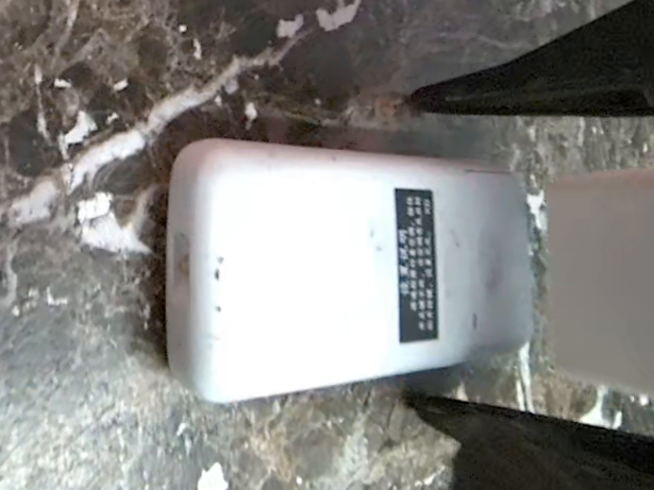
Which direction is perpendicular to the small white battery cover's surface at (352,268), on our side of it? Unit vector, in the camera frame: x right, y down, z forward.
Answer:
(0.76, 0.06, -0.64)
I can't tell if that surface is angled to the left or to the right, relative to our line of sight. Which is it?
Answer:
to the right
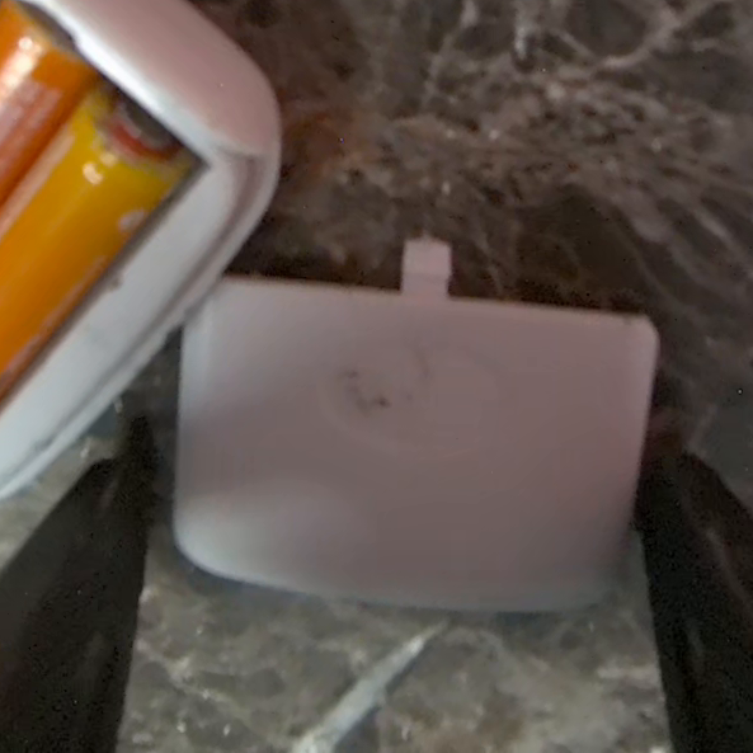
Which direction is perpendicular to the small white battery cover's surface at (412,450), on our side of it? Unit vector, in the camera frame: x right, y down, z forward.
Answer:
(-0.01, 0.53, -0.85)
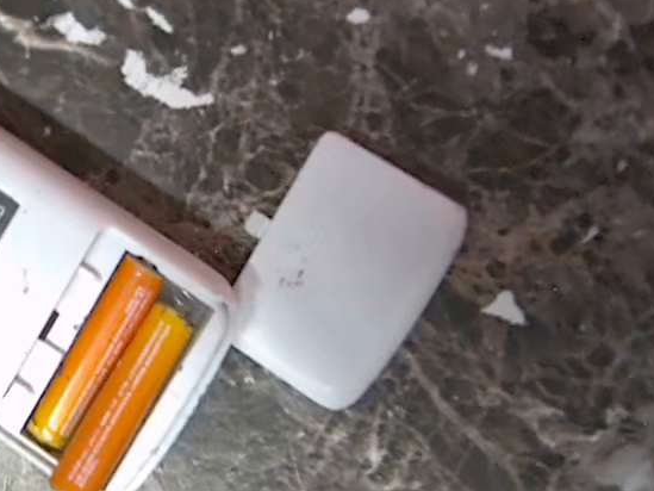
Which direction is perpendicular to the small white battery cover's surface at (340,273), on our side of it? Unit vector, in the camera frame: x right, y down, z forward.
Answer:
(0.06, 0.11, -0.99)
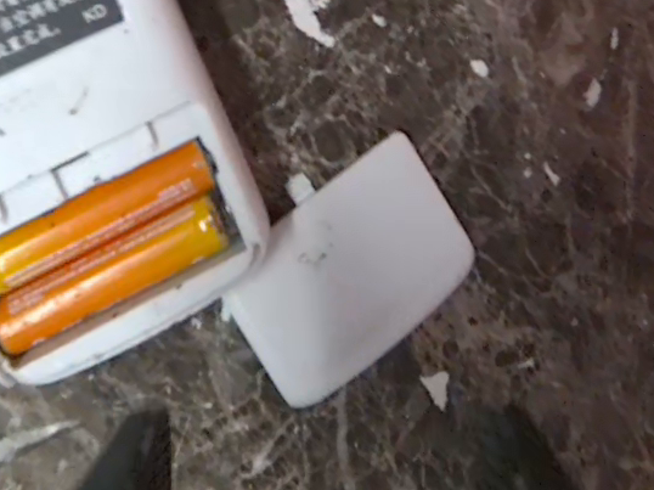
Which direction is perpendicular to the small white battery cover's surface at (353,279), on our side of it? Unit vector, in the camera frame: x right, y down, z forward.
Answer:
(0.24, 0.22, -0.95)
